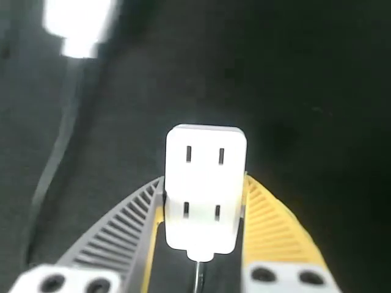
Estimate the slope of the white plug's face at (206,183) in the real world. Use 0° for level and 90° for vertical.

3 degrees

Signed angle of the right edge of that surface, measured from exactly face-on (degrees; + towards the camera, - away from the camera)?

2

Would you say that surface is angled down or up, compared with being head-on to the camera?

down

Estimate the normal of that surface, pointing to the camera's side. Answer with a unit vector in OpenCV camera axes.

(-0.07, 0.15, -0.99)

